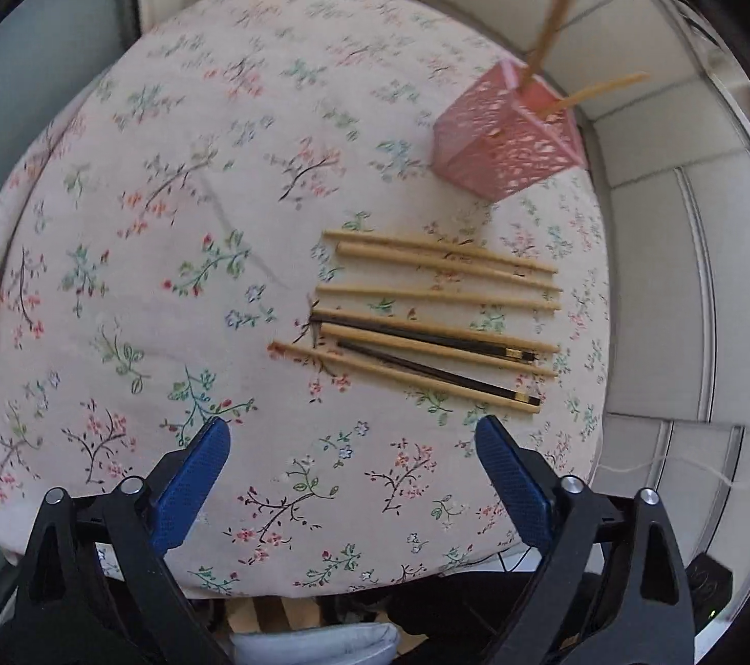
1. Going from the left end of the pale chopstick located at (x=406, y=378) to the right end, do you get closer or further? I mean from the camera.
Further.
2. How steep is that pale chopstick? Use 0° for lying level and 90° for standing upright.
0°.
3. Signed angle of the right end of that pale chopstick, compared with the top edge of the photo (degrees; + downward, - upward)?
15
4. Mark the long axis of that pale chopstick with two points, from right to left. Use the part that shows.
(x=539, y=411) and (x=272, y=340)
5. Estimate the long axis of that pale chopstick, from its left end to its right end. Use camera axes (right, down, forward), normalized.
(0.88, 0.28, 0.38)
